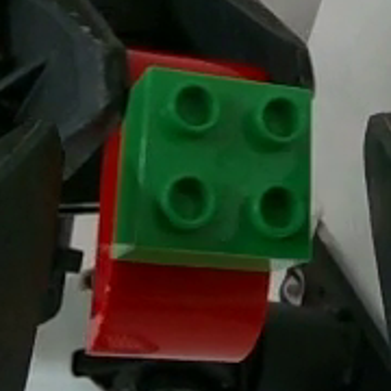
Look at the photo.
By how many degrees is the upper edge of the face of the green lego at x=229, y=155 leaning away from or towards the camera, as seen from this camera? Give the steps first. Normal (right, down, forward): [0.16, -0.04, -0.99]
Result: 5 deg away from the camera
